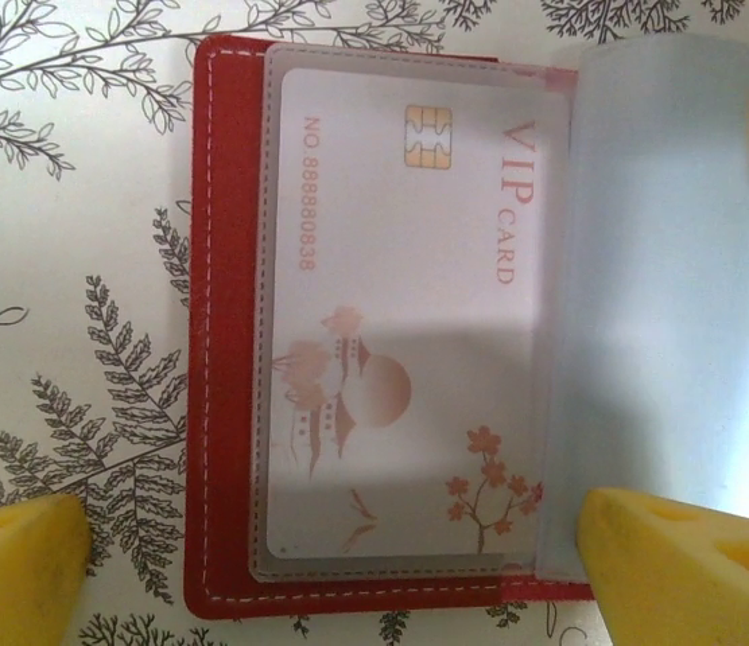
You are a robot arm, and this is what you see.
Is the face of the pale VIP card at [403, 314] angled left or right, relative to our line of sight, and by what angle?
13 degrees right
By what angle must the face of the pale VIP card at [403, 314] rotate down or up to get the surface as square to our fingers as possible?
turn it 30 degrees down
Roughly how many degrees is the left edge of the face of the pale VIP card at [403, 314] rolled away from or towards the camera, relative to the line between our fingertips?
5 degrees towards the camera
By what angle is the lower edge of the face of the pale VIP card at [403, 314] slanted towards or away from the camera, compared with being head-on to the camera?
5 degrees towards the camera
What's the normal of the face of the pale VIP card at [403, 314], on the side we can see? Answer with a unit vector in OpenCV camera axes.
[0.16, -0.07, -0.98]
